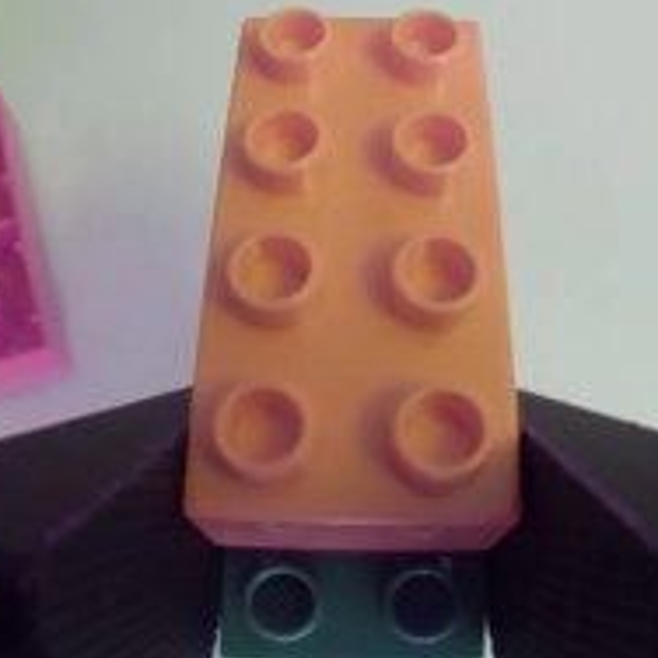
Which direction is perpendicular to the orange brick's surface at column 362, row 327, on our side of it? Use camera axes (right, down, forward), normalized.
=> (-0.05, -0.40, -0.92)
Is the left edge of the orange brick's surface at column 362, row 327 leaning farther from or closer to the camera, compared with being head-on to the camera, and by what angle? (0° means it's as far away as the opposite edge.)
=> farther by 1°
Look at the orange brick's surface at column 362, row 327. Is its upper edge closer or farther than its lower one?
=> farther
